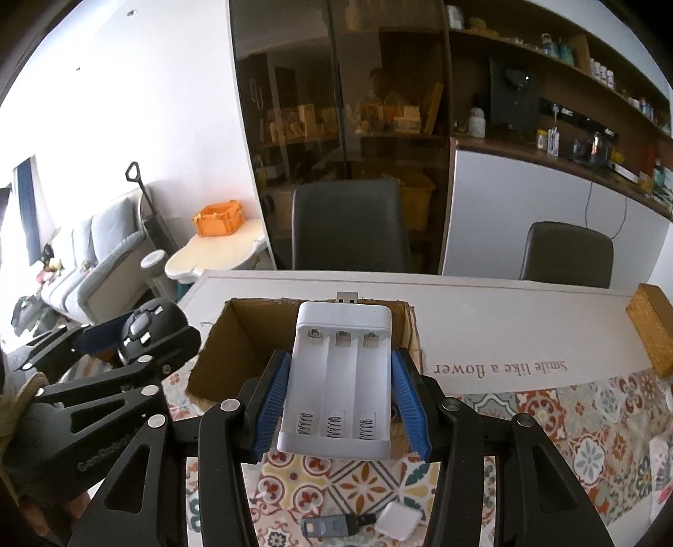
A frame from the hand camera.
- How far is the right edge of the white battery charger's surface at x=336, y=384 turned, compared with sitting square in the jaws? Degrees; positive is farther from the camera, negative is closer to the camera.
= 2
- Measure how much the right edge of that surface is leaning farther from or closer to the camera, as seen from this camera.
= 1° farther.
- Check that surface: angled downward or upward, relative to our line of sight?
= Up.
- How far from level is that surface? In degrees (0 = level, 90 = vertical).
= 14°.
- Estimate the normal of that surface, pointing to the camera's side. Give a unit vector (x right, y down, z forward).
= x=0.02, y=-0.67, z=-0.74
